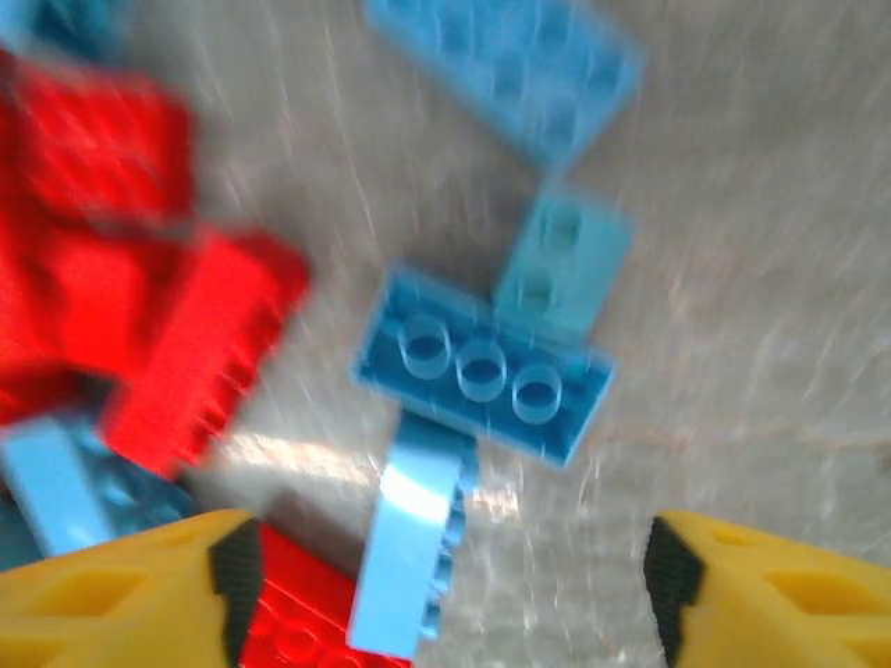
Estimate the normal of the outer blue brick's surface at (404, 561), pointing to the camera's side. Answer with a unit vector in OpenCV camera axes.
(-0.02, 0.25, -0.97)
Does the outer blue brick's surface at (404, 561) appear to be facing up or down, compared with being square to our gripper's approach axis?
up
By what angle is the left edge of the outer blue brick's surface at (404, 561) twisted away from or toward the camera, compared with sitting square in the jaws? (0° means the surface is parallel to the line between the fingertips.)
away from the camera by 1°
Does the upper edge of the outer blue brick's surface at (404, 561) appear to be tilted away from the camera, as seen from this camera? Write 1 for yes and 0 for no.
0
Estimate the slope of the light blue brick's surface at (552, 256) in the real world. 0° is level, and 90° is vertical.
1°
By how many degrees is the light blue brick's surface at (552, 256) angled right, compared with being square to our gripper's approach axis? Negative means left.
-2
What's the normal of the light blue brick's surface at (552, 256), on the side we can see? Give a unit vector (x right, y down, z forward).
(-0.05, 0.23, -0.97)
